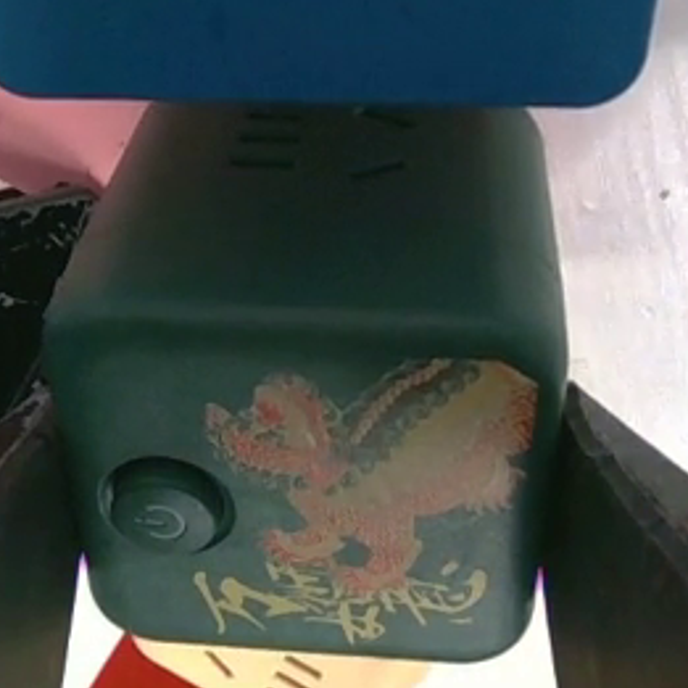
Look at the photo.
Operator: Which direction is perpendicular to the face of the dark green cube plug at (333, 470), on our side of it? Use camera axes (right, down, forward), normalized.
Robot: (-0.08, 0.55, -0.83)
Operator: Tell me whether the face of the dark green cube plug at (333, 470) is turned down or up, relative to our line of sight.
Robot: down
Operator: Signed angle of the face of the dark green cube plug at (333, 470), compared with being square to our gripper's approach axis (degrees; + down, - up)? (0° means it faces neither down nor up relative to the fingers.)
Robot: -21
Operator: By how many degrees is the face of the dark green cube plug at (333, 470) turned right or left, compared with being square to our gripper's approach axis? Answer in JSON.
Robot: {"direction": "left", "degrees": 6}
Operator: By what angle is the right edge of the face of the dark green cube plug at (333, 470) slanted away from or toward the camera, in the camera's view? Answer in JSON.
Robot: {"direction": "toward", "degrees": 7}
